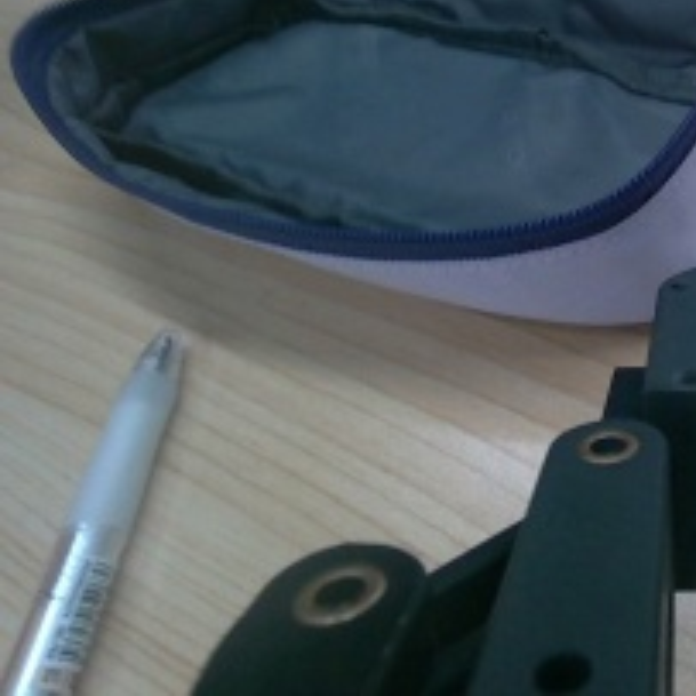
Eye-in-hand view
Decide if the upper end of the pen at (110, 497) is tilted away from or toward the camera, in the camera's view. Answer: away
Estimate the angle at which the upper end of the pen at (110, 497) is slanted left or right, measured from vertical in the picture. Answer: 21 degrees right
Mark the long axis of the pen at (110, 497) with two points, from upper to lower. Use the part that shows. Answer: (172, 332) and (31, 695)
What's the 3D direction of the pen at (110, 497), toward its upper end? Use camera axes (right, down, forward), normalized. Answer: (0.11, -0.80, 0.59)
